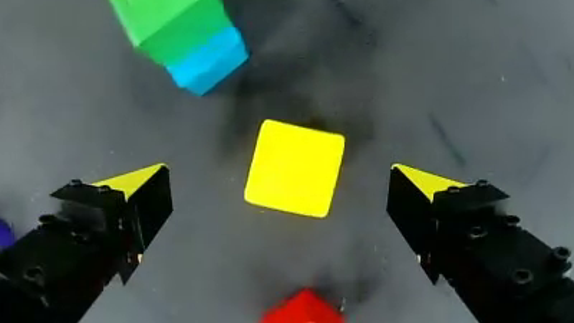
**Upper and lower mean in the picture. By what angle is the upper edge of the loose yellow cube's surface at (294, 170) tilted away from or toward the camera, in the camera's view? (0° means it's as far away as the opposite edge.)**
toward by 7°

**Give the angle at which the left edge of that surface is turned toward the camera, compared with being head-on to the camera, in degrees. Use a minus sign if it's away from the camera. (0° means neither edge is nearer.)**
2

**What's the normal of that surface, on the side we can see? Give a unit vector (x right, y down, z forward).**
x=0.01, y=0.09, z=-1.00

